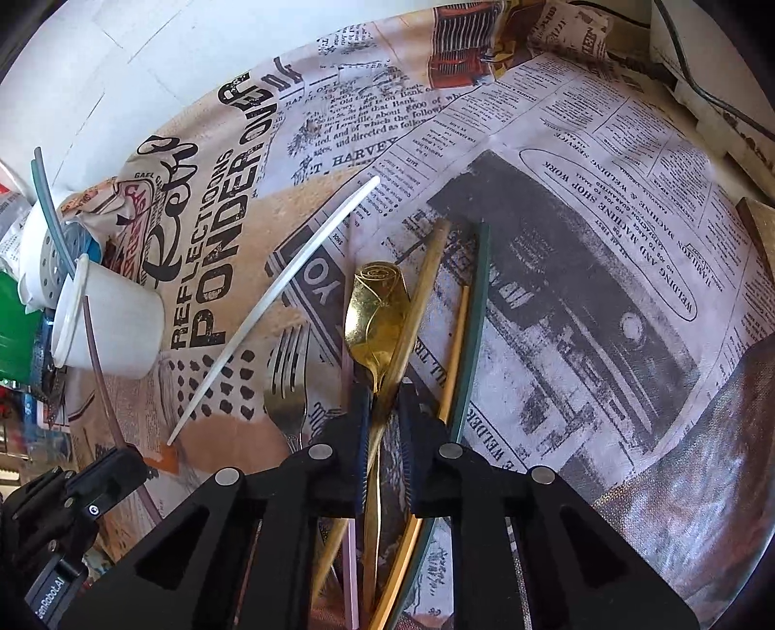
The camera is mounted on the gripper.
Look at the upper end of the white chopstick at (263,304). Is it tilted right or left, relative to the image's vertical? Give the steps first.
Ends: upper (377,176); lower (168,445)
Result: right
